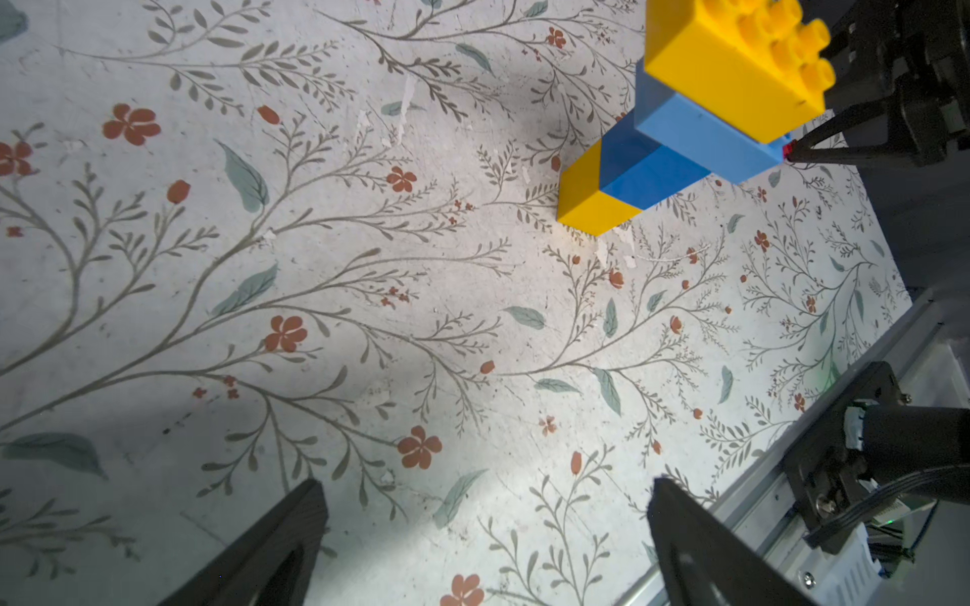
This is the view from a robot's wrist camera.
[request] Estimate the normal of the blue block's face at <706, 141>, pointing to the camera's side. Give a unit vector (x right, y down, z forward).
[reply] x=-0.16, y=0.95, z=-0.26
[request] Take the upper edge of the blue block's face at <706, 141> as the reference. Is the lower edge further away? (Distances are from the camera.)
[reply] yes
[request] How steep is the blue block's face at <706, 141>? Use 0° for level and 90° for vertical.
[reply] 89°
